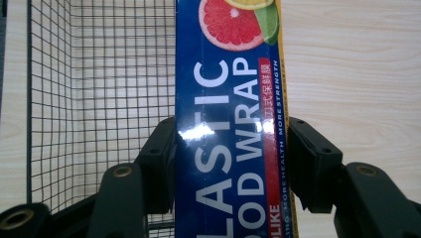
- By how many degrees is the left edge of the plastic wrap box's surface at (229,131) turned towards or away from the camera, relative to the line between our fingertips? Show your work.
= Normal (right, down, forward): [-0.02, -0.14, -0.99]
Line between the fingertips: [1.00, 0.00, 0.00]
Result: away from the camera by 1°
